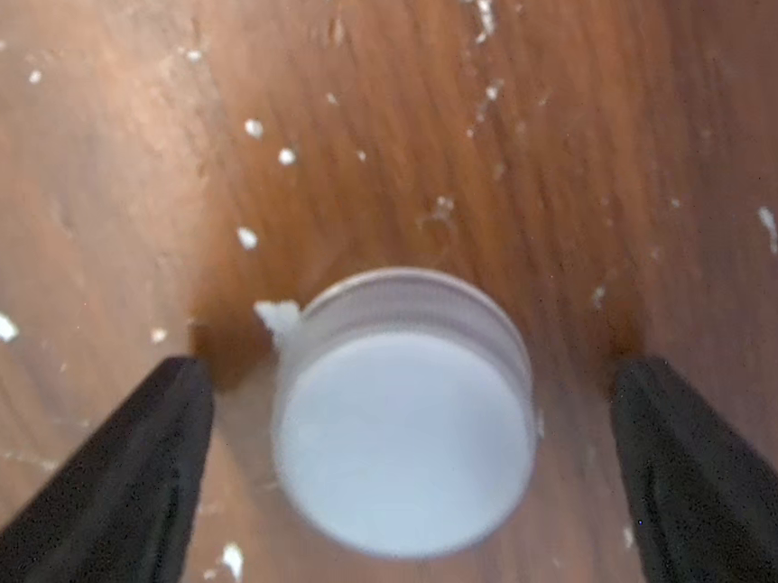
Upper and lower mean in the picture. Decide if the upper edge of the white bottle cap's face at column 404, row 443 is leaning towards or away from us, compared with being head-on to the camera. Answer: Towards.
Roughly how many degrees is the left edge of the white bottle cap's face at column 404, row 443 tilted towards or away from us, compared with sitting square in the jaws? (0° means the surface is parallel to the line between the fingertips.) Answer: 0 degrees.
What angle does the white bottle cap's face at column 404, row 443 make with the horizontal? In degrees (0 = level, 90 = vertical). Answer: 5 degrees.
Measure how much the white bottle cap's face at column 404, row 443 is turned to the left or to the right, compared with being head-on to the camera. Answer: Right by 1 degree.
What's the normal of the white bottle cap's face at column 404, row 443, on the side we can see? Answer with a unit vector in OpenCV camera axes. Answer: x=0.00, y=0.50, z=-0.86
